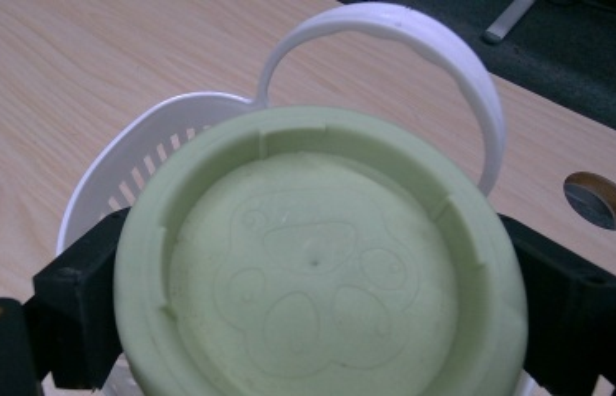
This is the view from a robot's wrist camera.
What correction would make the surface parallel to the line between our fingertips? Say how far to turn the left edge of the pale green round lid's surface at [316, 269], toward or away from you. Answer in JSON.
{"turn": "away", "degrees": 1}

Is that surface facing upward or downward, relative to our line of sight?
Up.

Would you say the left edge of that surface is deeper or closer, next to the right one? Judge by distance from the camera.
Closer.

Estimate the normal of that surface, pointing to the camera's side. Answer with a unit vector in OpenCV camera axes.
[0.11, -0.46, -0.88]

